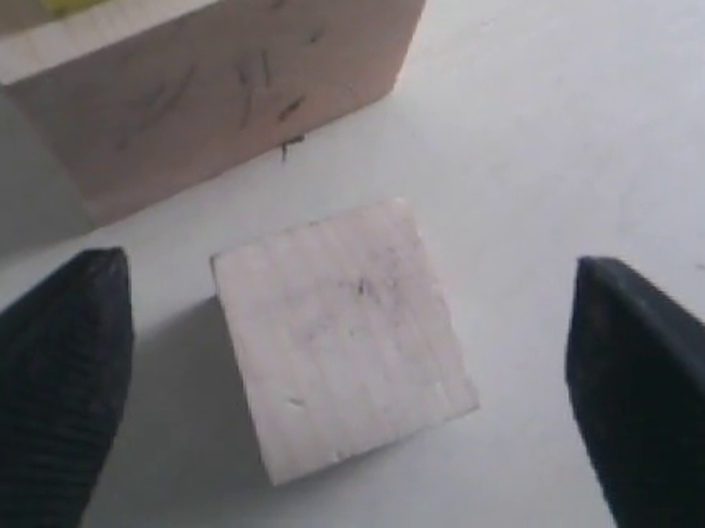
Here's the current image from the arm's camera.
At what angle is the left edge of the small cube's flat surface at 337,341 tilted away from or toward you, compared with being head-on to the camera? Toward by 4 degrees
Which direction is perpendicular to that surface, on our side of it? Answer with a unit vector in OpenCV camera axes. x=0.08, y=-0.21, z=-0.98
